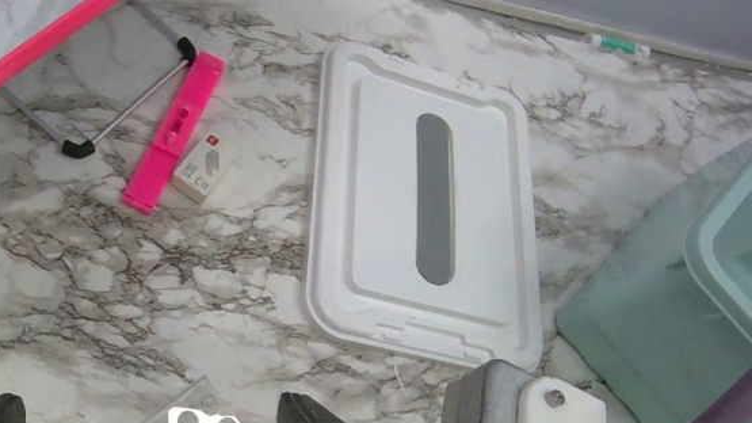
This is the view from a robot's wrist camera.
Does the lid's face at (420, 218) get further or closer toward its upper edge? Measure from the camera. Further
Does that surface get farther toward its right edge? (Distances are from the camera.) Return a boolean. True
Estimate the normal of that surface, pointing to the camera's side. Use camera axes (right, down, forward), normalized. x=0.49, y=-0.46, z=-0.74
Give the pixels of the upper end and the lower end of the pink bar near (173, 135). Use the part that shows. (214, 56) and (135, 208)
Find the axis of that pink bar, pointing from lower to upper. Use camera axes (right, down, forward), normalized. x=0.25, y=-0.78, z=0.58
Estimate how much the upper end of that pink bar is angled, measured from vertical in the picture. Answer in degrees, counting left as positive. -28
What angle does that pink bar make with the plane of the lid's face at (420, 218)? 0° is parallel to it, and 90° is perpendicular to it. 3°
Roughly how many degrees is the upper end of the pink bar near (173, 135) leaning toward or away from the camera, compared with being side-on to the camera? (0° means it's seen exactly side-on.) 36° away
